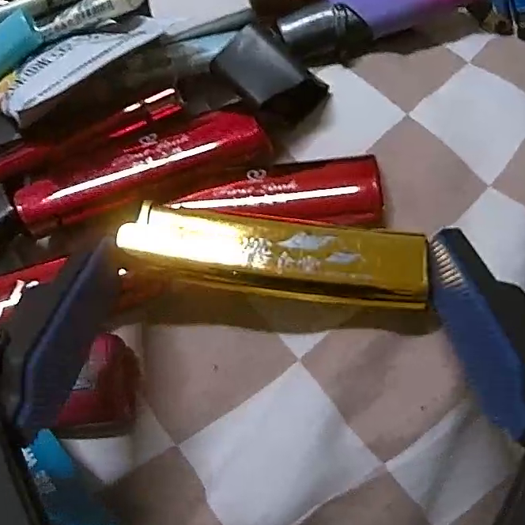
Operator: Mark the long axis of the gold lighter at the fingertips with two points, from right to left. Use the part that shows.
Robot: [429, 277] and [118, 229]
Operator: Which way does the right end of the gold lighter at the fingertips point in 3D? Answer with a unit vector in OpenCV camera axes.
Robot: [0.98, 0.16, -0.09]
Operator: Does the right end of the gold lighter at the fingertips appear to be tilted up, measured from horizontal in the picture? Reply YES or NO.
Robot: NO
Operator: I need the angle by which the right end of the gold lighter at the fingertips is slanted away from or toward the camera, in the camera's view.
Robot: 4 degrees toward the camera.
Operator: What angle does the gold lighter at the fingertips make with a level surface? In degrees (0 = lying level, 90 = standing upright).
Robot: 2 degrees.
